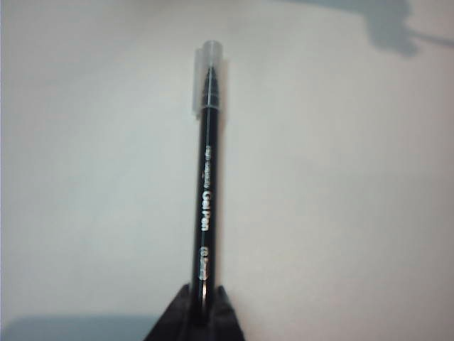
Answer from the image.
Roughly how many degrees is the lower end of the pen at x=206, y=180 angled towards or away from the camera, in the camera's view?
28 degrees towards the camera
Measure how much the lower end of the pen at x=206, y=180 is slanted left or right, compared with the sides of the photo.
1 degree left
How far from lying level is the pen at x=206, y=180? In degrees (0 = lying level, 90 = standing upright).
0 degrees
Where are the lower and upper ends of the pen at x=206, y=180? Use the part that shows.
x=202, y=324 and x=209, y=40
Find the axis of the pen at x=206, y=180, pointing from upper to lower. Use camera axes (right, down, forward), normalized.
x=0.01, y=0.91, z=-0.42
